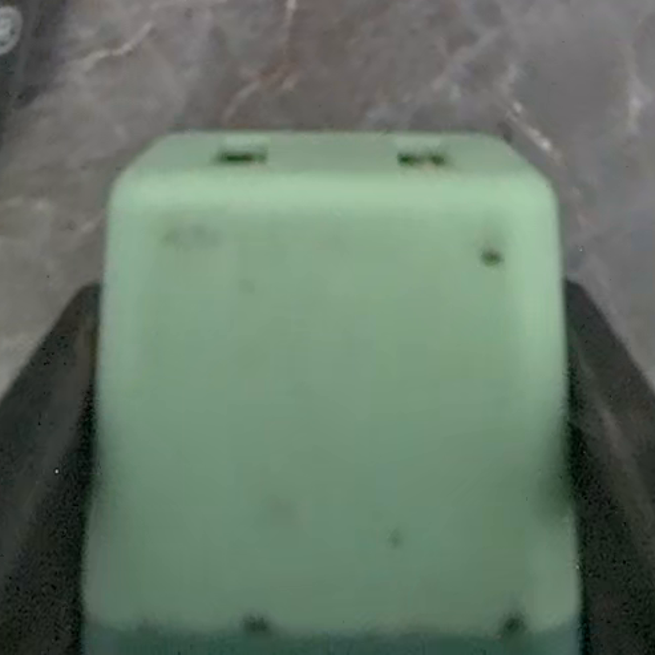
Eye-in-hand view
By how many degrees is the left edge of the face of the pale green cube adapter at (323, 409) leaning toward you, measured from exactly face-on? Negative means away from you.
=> 1
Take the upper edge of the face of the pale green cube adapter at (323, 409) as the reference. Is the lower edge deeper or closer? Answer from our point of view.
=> Deeper.
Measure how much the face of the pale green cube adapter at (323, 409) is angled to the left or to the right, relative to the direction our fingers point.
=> Right by 1 deg.
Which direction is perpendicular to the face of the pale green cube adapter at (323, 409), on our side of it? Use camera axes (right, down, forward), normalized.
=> (0.03, 0.28, -0.96)
